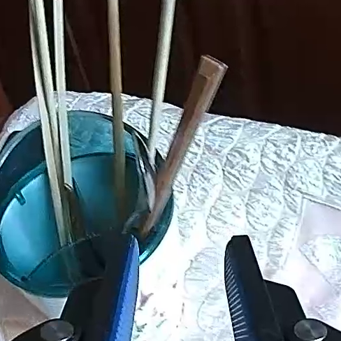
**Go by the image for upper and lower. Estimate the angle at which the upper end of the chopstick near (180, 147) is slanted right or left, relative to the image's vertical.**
right by 22 degrees

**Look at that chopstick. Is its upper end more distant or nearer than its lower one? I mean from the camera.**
nearer

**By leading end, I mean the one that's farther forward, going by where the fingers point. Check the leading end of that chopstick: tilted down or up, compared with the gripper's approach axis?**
down

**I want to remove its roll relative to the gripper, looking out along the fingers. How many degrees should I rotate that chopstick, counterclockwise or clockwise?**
turn it counterclockwise by 18 degrees

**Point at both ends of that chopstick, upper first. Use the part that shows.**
(215, 58) and (144, 235)

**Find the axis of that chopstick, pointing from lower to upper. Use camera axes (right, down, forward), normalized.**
[0.30, -0.75, -0.58]

